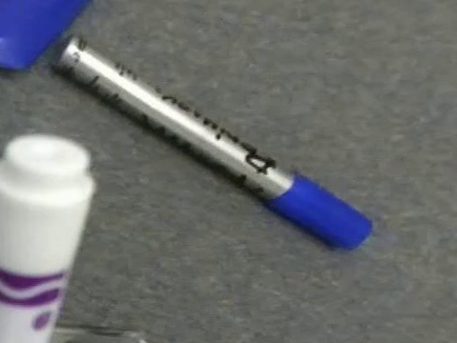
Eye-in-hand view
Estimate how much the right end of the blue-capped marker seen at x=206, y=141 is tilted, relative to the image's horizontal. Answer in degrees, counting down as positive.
32

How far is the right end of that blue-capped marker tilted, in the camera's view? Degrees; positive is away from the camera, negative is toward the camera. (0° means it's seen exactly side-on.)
22

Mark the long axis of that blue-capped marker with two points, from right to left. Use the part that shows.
x=365, y=239 and x=60, y=50

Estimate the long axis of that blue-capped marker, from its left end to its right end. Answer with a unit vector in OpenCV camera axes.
[0.75, 0.53, 0.39]

